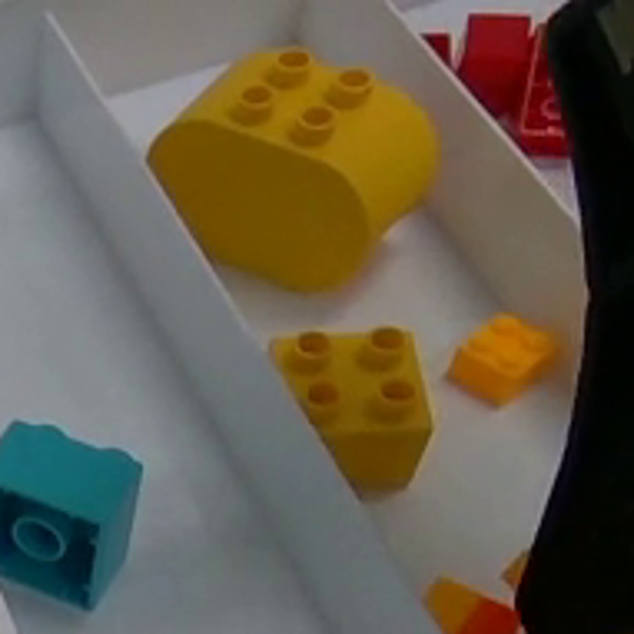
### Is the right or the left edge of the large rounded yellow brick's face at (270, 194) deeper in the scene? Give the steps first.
Normal (right, down, forward): [-0.43, 0.51, -0.74]
Result: left

